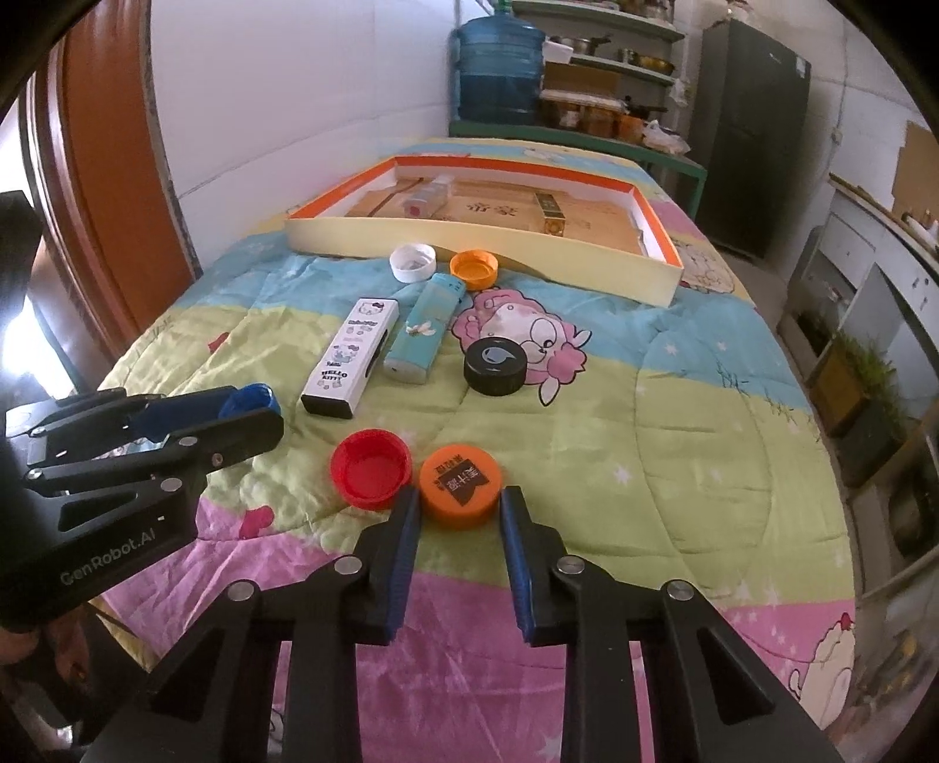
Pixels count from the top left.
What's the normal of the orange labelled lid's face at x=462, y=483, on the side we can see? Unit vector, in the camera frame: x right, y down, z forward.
(0.06, -0.69, -0.72)
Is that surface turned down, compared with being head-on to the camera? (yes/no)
No.
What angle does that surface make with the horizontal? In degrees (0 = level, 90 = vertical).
2°.
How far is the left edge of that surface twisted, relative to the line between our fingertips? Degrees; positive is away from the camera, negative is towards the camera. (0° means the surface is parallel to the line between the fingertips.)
-2
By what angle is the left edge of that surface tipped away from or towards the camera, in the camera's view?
Towards the camera by 3°.
